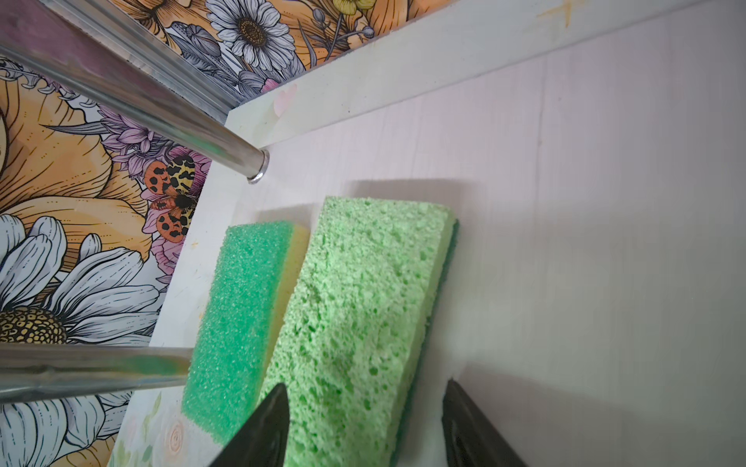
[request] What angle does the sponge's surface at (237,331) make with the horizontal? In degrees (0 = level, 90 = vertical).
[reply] 2 degrees
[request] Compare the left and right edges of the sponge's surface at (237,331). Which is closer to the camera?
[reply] right
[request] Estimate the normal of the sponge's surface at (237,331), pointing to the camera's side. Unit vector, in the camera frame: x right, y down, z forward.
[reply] x=-0.52, y=-0.31, z=-0.79
